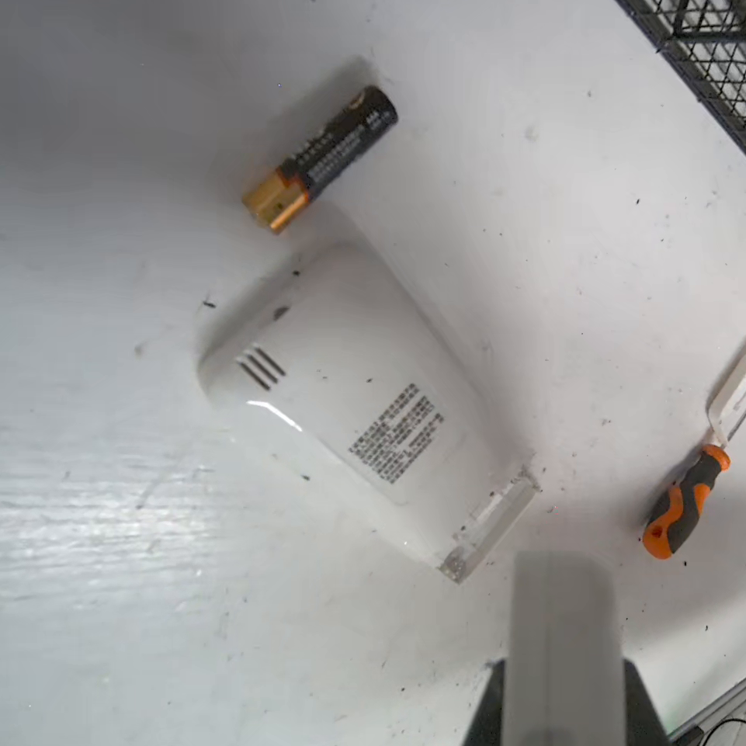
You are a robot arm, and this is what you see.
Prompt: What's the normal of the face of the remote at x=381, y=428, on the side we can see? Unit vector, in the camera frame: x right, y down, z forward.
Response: (0.41, 0.34, -0.84)

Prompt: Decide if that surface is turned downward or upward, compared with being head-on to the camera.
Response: down

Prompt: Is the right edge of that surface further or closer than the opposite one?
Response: further

